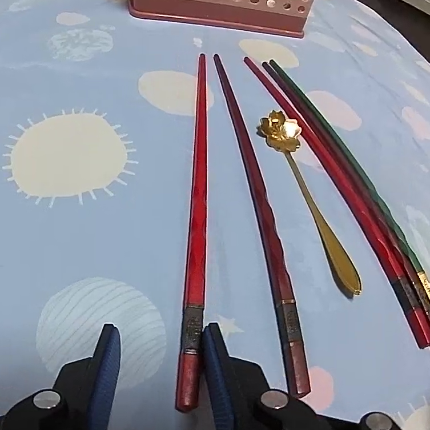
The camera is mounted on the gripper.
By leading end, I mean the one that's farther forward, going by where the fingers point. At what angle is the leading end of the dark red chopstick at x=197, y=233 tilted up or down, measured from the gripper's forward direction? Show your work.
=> Ends: upper x=202, y=53; lower x=185, y=412
Axis, lower to upper (right, down, forward): (0.01, -0.79, 0.61)
Fingers: (-0.16, -0.19, 0.97)
Result: 42° up
